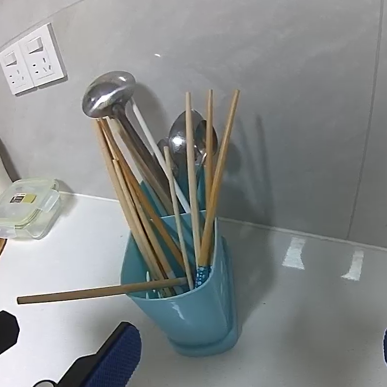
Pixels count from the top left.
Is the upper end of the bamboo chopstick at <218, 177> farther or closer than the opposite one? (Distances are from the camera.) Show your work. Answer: Ends: upper <237, 89>; lower <202, 266>
Axis, lower to upper (right, down, forward): x=0.18, y=-0.98, z=0.07
Result: farther
